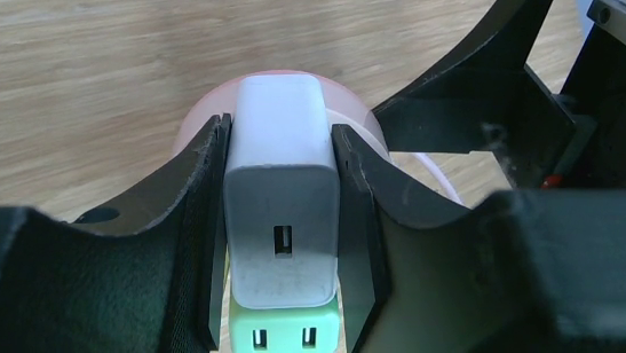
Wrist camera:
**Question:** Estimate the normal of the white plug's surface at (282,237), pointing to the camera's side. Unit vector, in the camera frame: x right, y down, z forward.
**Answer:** [0.08, 0.52, -0.85]

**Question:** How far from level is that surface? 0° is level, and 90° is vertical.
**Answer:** 37 deg.

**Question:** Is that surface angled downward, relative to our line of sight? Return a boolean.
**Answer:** True

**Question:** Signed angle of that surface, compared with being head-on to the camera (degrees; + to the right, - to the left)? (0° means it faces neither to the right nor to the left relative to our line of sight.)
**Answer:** 2

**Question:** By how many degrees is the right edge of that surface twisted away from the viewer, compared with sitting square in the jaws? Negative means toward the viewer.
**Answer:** 2

